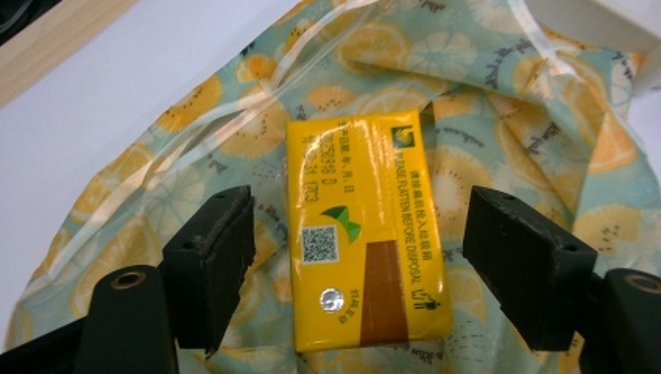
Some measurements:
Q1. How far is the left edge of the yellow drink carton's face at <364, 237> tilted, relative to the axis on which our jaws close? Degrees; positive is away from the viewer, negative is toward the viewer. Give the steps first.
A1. Normal (right, down, forward): [-0.05, -0.26, -0.96]
Line between the fingertips: [1.00, 0.01, 0.00]
Result: 3

